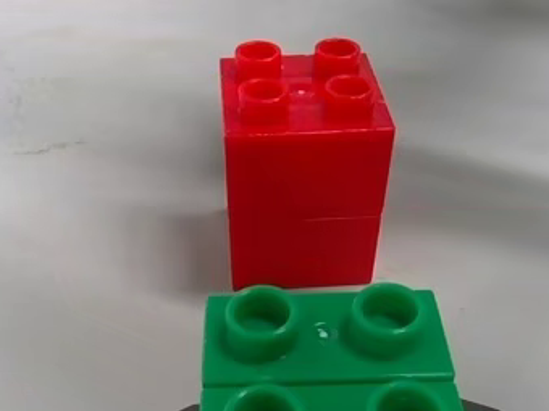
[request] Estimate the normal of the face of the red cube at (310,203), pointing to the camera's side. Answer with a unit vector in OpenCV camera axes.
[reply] x=0.09, y=0.54, z=-0.84
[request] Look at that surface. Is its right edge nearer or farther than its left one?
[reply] farther
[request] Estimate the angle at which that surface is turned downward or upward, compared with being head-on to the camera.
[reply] 33° down
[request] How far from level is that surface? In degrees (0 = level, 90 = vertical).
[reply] 87°
